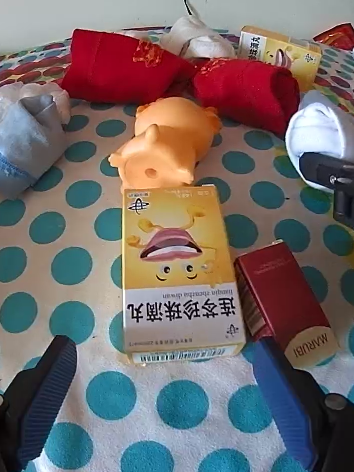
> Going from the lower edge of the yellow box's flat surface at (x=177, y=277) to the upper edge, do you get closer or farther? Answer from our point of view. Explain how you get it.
Normal (right, down, forward): (0.04, -0.54, -0.84)
Result: farther
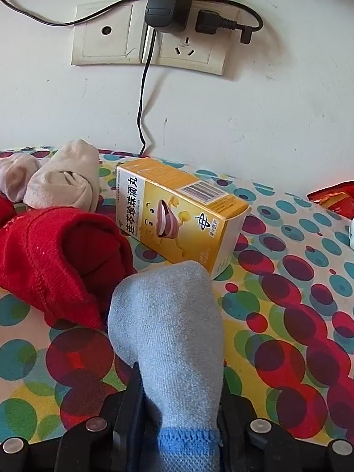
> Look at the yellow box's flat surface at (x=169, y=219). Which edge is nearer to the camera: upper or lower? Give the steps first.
Normal (right, down, forward): (-0.62, 0.36, -0.69)
Result: upper
